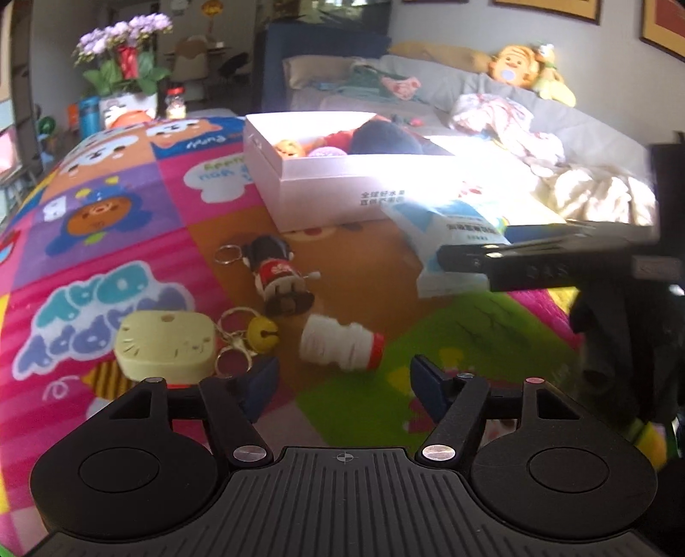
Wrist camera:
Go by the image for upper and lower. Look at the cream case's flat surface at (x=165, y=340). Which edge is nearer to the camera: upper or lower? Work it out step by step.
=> Normal (right, down, forward): [0.22, -0.80, -0.57]
Result: Lower.
